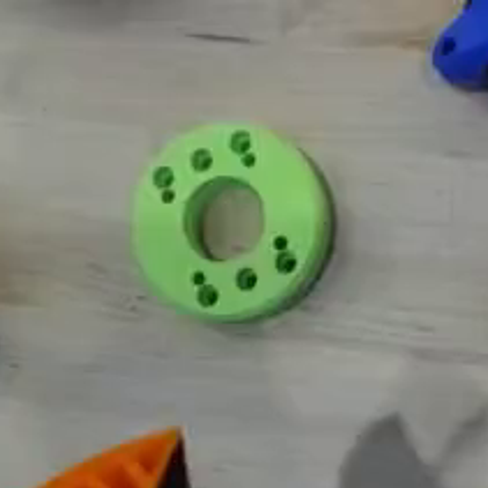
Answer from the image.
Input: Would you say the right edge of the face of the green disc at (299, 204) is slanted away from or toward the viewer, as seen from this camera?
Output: Toward.
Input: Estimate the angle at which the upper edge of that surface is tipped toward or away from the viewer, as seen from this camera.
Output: Away by 14 degrees.
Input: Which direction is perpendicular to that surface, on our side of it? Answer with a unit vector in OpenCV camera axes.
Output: x=-0.31, y=-0.19, z=-0.93
